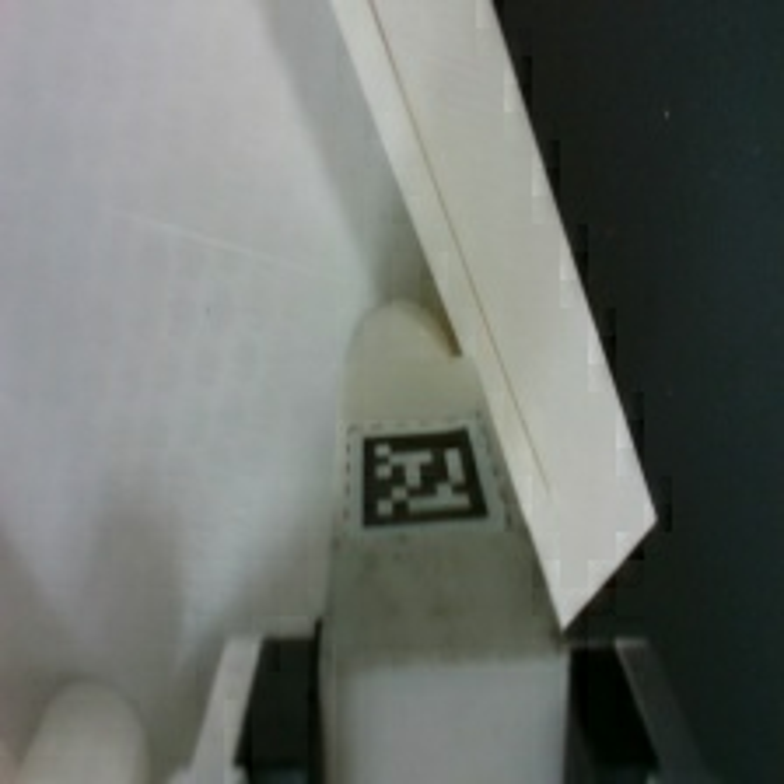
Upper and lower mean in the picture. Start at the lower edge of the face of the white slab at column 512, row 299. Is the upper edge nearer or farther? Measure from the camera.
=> Nearer
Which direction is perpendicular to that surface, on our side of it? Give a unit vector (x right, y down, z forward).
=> [0.04, 0.34, -0.94]
